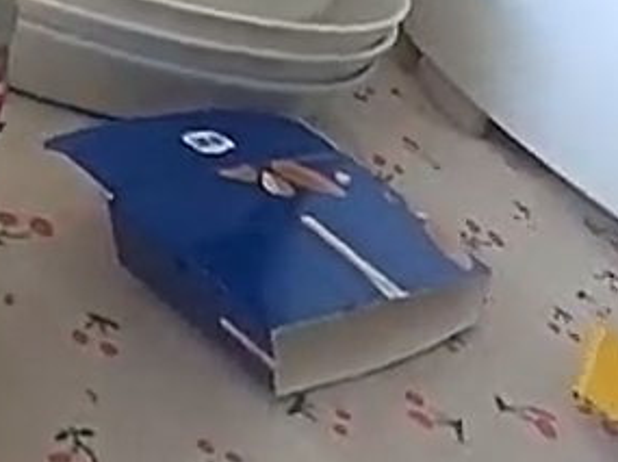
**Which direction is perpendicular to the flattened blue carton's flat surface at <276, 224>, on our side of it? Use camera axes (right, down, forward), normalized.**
x=0.41, y=-0.80, z=-0.44

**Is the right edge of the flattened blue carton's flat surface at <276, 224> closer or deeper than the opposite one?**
deeper

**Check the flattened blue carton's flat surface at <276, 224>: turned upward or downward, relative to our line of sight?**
up

